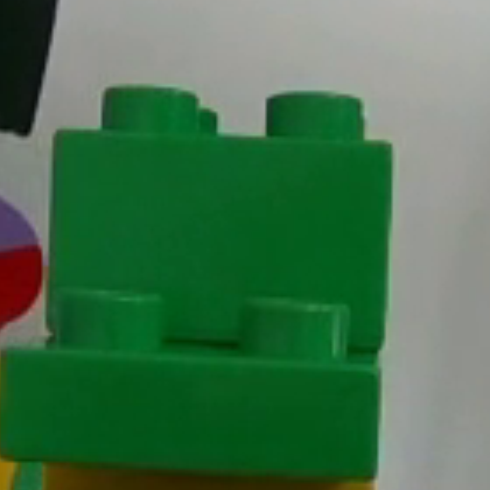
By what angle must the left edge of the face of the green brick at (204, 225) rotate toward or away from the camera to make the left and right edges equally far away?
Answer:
Turn it 6 deg toward the camera.
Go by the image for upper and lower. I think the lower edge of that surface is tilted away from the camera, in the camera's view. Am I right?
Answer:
No.
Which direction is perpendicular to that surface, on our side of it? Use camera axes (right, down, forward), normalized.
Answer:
(-0.07, -0.20, -0.98)
